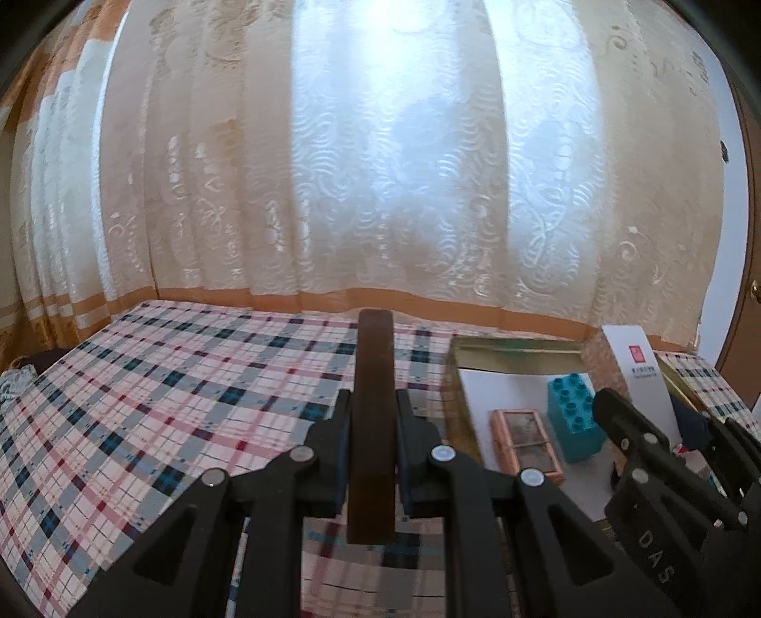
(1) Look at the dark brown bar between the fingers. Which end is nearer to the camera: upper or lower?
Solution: lower
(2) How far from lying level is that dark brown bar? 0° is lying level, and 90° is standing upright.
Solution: 28°
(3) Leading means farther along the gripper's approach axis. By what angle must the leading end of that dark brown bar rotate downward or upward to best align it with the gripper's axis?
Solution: turn it down by 39°
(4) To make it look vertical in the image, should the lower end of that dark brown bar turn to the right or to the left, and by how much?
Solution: turn it right by 1°
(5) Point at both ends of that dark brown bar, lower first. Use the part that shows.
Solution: (371, 544) and (375, 309)
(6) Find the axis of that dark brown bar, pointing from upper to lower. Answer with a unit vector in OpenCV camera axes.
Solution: [0.00, 0.78, -0.63]
